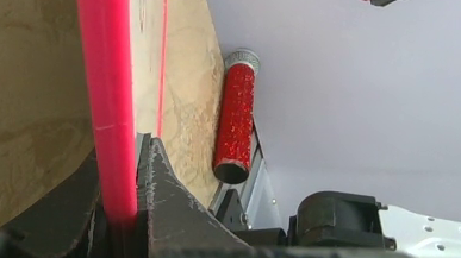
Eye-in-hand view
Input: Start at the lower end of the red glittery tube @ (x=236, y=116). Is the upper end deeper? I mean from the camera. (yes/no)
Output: Yes.
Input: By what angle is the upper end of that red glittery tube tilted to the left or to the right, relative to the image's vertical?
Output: To the right by 6°.
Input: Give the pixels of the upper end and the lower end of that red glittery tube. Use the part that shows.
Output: (x=243, y=50) and (x=228, y=183)
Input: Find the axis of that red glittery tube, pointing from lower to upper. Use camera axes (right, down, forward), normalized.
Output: (0.09, -0.69, 0.72)
